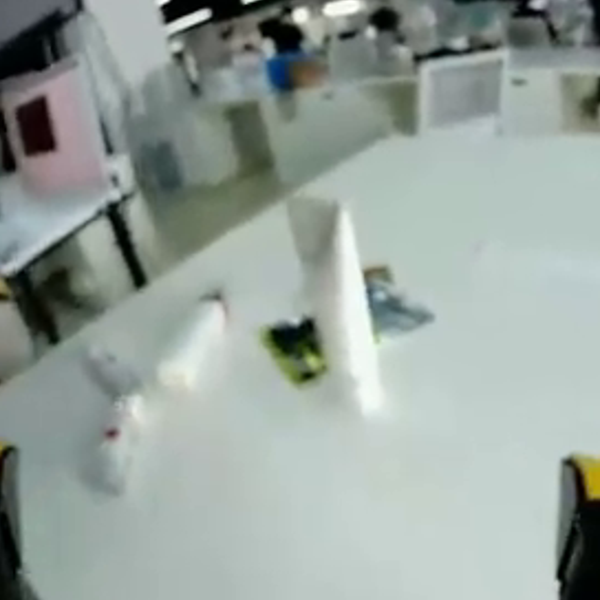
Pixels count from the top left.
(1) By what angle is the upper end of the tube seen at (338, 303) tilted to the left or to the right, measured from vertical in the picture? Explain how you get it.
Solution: Ends: upper (313, 191); lower (362, 415)
Result: 12 degrees to the left
